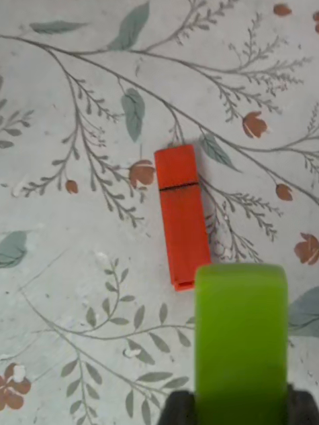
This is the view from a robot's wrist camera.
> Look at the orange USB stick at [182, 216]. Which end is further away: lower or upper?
The upper end
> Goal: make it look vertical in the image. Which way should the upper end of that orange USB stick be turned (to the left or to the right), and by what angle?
Turn it to the right by 6 degrees
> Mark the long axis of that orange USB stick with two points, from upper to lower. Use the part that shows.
[175, 146] and [190, 289]
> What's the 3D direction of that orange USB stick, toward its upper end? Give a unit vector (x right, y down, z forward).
x=-0.10, y=-0.98, z=0.18
